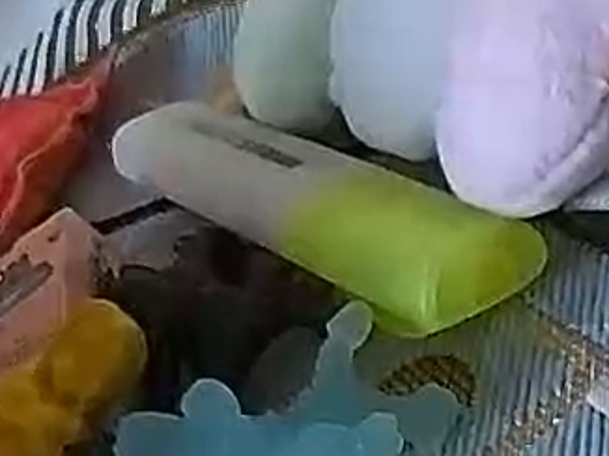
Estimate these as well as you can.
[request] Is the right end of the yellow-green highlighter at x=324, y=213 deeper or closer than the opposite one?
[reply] Closer.
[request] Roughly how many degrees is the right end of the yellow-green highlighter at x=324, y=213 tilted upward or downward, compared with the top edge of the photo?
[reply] Downward by 25 degrees.
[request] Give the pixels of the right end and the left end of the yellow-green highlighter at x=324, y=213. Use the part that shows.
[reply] x=529, y=306 and x=122, y=119
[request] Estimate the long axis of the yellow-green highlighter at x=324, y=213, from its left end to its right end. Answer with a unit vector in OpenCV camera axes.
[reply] x=0.55, y=0.26, z=-0.79
